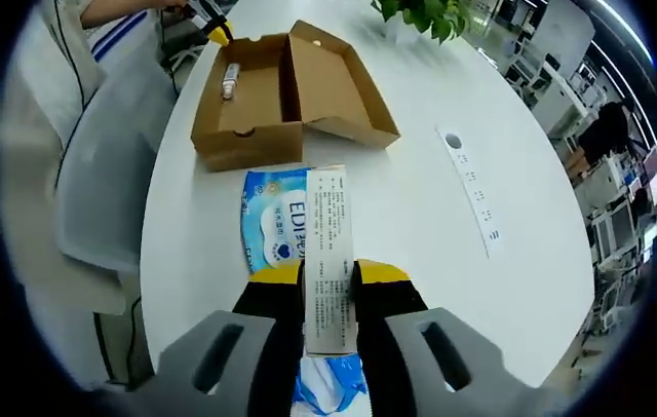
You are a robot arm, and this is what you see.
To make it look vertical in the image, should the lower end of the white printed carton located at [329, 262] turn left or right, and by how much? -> Turn it 1 degree left
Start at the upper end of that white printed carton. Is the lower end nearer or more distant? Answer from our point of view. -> Nearer
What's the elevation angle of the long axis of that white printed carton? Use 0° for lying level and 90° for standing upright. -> 2 degrees
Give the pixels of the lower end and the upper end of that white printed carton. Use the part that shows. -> [331, 356] and [327, 165]
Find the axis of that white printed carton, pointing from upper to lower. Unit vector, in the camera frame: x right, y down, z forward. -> (0.02, 0.92, -0.39)
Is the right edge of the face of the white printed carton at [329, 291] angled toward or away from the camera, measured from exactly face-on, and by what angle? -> 3 degrees toward
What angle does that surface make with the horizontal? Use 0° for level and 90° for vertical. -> 9 degrees
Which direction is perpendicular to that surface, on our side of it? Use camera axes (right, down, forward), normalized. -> (-0.06, -0.40, -0.91)
